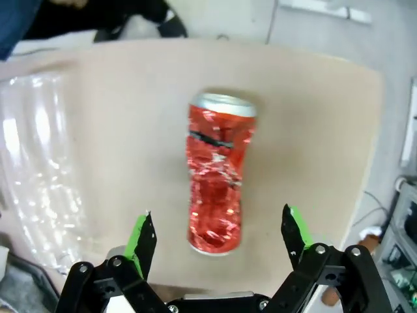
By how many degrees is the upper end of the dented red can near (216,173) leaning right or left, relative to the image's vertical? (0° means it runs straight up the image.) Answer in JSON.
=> {"direction": "none", "degrees": 0}
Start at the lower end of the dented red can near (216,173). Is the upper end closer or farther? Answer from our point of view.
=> closer
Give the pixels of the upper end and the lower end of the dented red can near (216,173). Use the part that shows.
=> (216,92) and (216,254)
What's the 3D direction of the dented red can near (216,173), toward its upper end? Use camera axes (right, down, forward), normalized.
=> [-0.01, -0.95, -0.30]
